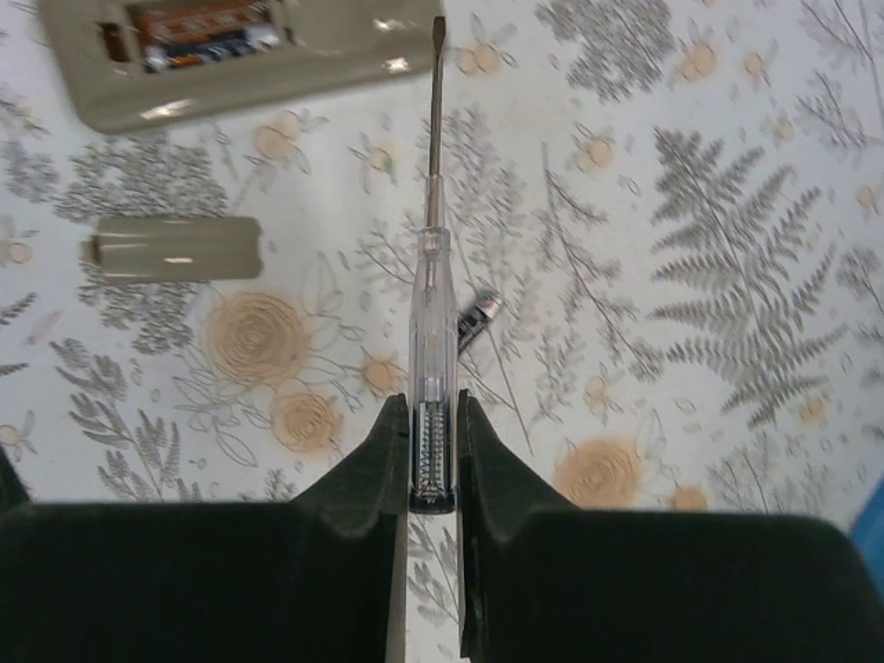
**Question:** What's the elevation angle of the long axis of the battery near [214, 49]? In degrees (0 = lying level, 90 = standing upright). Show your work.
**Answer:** Ends: right [278, 35]; left [146, 64]
Axis, left to right (right, down, forward): (0.95, -0.27, 0.12)
Up: (0.17, 0.20, -0.96)
Result: 1 degree

